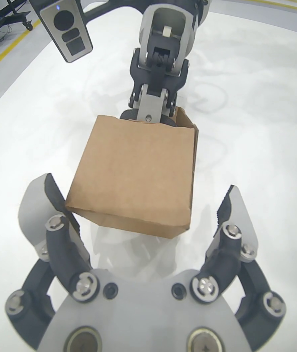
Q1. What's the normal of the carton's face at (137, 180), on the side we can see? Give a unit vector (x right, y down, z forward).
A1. (0.02, -0.42, -0.91)

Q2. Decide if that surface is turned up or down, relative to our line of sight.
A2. Up

